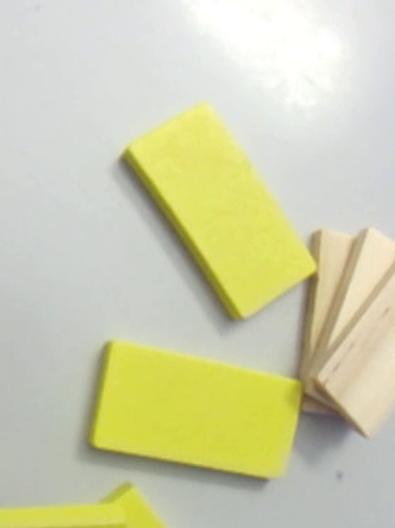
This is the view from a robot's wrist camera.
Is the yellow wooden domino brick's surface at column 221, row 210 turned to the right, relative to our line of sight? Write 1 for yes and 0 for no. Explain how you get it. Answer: Normal (right, down, forward): x=0.30, y=-0.13, z=-0.94
Result: 1
